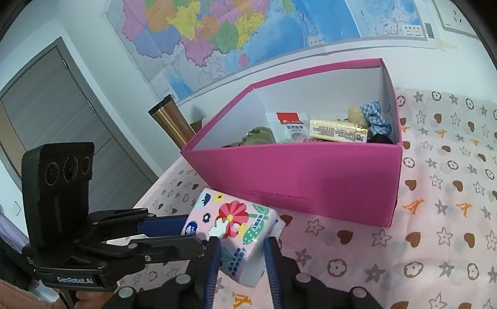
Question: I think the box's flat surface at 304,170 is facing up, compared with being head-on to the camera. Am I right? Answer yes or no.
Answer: no

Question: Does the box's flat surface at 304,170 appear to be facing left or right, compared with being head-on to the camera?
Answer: left

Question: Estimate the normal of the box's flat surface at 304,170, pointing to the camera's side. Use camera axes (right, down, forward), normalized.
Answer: x=-0.50, y=0.66, z=-0.56

